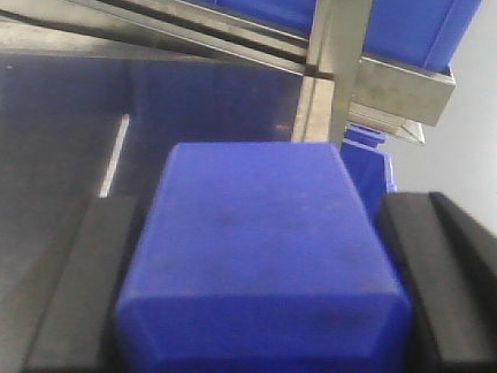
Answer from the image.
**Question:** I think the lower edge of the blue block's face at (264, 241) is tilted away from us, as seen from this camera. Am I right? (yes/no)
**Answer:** No.

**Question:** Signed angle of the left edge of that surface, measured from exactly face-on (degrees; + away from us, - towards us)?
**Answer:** 0

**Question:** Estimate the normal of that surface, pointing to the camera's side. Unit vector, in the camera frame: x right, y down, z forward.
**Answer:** x=-0.01, y=-0.88, z=-0.47

